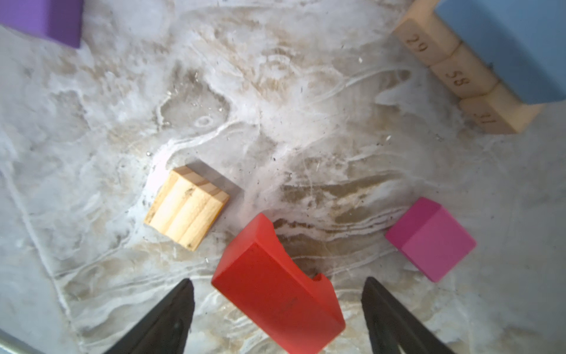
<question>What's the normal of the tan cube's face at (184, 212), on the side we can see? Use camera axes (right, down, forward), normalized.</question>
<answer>[0.02, 0.18, -0.98]</answer>
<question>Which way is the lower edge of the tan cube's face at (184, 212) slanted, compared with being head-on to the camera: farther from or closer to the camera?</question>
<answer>Farther.</answer>
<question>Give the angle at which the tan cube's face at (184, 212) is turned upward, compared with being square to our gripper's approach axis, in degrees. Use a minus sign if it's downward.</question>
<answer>17</answer>
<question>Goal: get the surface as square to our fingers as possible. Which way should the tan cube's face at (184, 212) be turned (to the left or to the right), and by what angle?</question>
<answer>Turn it right by 1°.</answer>
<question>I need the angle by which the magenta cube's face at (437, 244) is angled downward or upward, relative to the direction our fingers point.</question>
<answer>Up by 16°.</answer>
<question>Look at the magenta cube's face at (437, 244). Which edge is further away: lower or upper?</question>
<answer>Lower.</answer>
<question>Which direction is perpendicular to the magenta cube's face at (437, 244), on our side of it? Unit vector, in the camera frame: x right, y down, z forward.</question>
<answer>[0.00, 0.20, -0.98]</answer>
